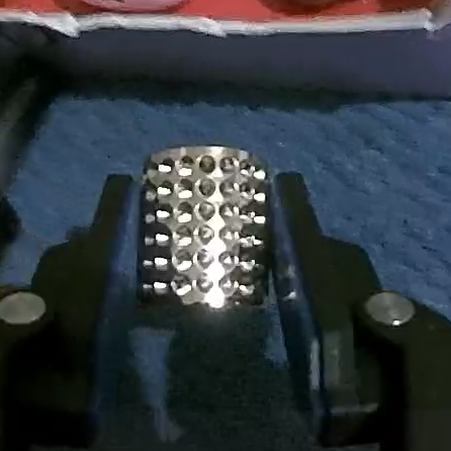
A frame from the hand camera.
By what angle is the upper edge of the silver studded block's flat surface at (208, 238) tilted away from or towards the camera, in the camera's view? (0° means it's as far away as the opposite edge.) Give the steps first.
Normal (right, down, forward): [0.12, 0.02, -0.99]
Result: 2° towards.
